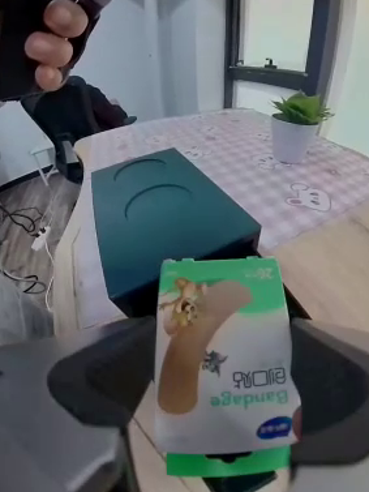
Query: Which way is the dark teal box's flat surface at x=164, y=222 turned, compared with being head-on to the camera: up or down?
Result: up
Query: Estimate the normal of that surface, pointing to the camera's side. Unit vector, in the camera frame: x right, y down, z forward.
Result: (-0.13, -0.64, -0.76)
